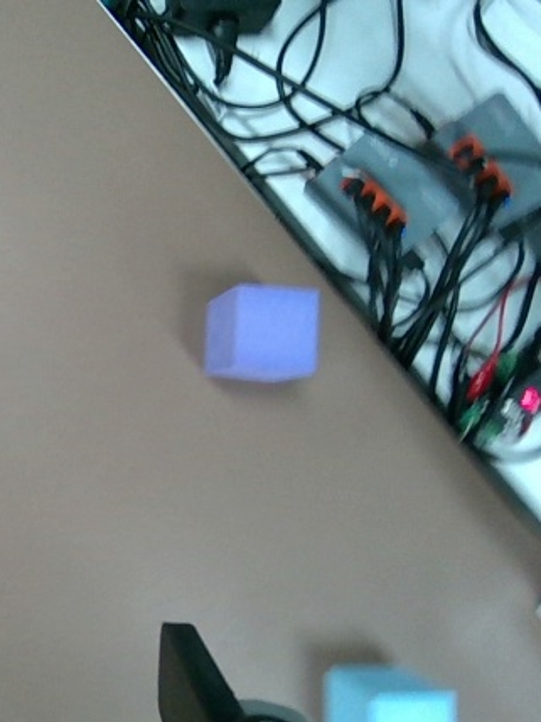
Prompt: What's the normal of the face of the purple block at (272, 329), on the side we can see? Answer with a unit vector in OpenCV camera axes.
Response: (0.40, -0.10, -0.91)

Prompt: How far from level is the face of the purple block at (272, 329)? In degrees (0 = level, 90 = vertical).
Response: 2°

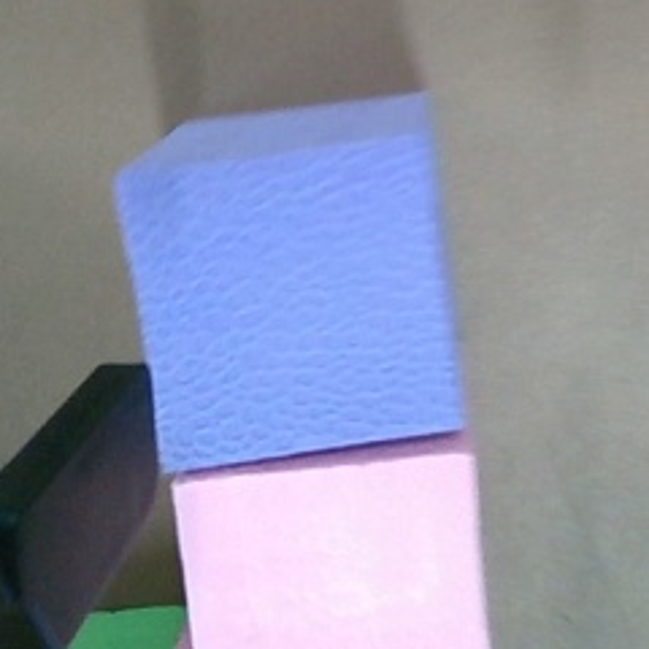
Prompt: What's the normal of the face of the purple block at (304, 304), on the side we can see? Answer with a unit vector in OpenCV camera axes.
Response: (-0.06, 0.33, -0.94)

